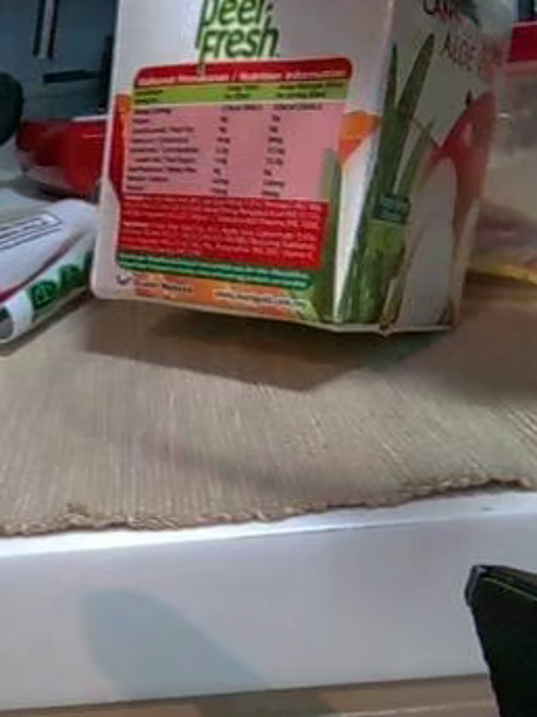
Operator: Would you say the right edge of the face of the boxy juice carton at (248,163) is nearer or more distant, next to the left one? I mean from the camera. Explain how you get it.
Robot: Normal (right, down, forward): [-0.46, 0.08, -0.88]
Result: Nearer.
